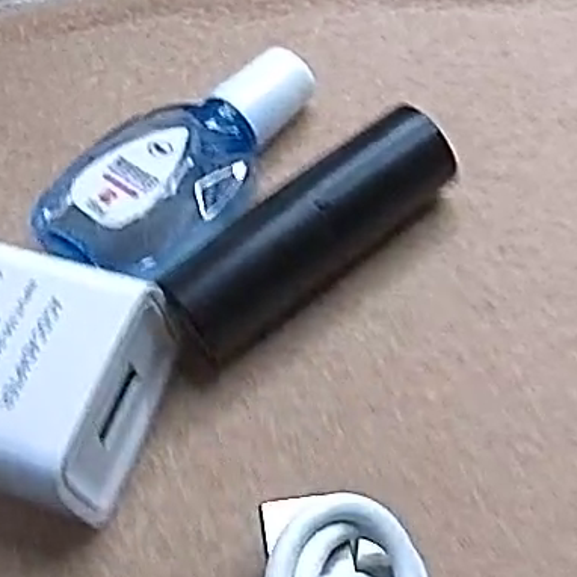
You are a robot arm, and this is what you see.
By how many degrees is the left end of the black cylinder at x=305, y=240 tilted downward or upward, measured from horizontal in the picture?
Down by 38 deg
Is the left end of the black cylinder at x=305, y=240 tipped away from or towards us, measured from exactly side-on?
Towards
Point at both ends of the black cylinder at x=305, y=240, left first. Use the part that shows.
x=168, y=351 and x=444, y=133
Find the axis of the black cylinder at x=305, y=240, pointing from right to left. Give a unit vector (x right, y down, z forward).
(-0.75, 0.62, -0.22)
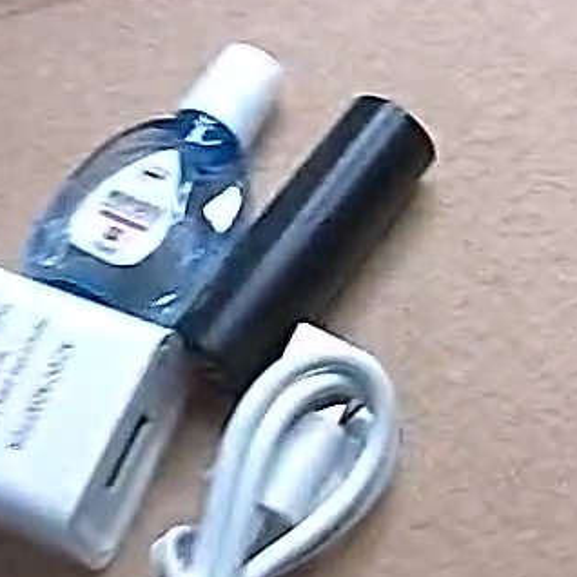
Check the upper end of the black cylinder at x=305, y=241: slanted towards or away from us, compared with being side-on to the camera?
Away
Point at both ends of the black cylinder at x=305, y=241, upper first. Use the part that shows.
x=407, y=111 and x=203, y=372
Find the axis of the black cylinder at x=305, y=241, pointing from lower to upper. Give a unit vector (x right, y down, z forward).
(0.58, -0.75, 0.32)
